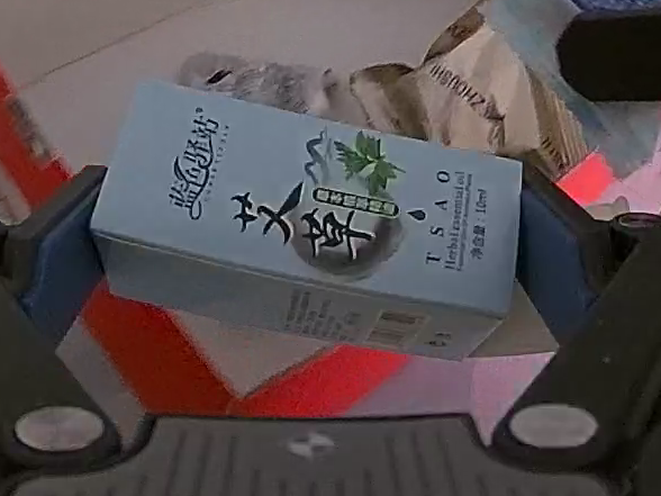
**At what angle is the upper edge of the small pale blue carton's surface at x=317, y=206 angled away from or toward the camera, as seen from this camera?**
21° away

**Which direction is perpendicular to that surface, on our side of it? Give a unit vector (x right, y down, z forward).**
(0.12, -0.31, -0.94)

